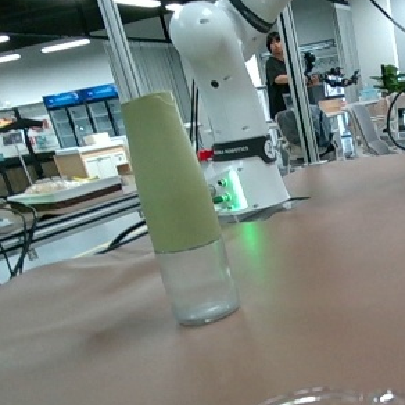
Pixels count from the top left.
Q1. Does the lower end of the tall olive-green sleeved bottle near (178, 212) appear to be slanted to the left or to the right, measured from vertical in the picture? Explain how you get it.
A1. Ends: lower (212, 321); upper (142, 94)
Result: right

